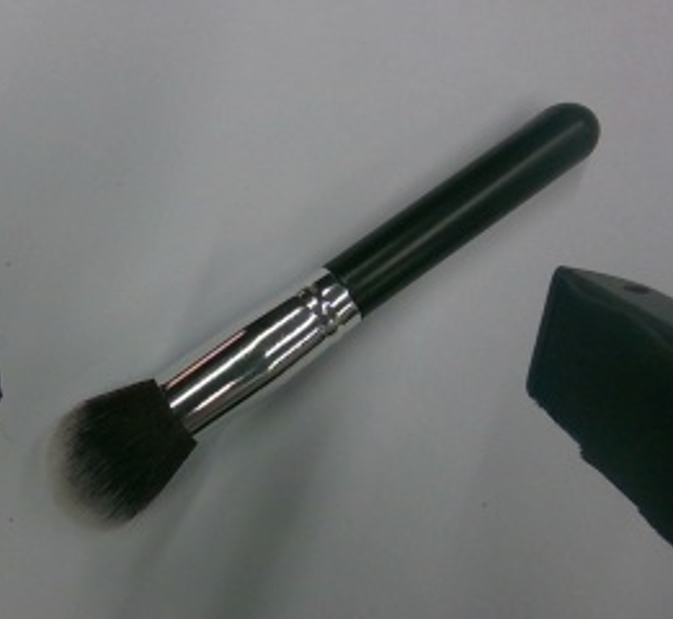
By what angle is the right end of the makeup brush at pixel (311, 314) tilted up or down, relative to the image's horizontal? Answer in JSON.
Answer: {"direction": "up", "degrees": 35}
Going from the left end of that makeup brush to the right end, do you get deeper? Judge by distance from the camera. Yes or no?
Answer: Yes.
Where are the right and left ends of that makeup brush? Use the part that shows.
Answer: (591, 114) and (65, 488)
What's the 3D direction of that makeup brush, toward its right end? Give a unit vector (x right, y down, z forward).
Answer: [0.79, -0.57, 0.22]
